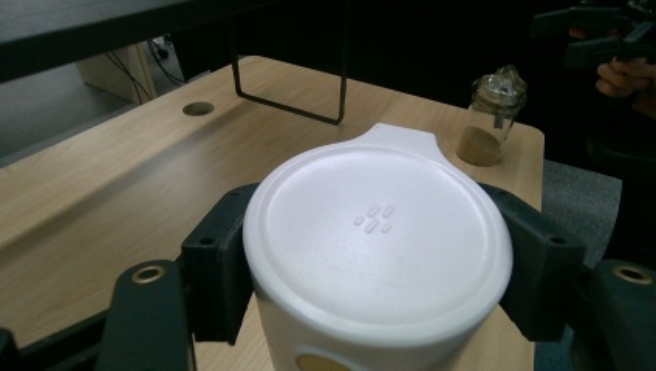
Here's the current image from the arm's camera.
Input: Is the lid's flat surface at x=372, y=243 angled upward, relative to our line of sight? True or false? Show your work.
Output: Normal (right, down, forward): x=0.03, y=-0.70, z=-0.71
Result: true
